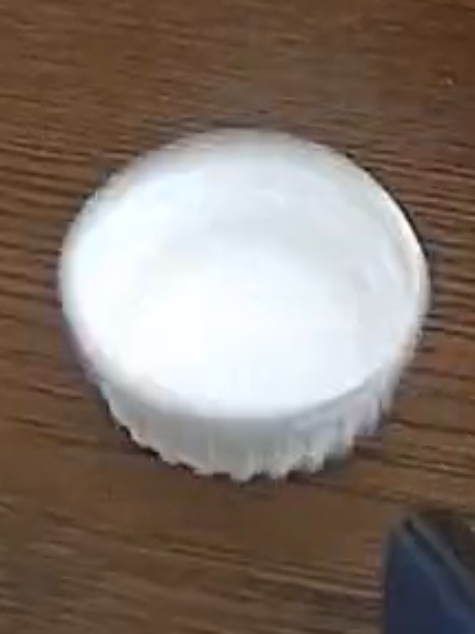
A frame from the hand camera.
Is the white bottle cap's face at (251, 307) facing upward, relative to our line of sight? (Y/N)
Y

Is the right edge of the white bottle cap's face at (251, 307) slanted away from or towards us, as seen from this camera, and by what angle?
away from us by 2 degrees

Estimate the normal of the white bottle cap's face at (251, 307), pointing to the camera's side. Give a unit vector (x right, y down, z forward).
x=0.02, y=-0.47, z=-0.88

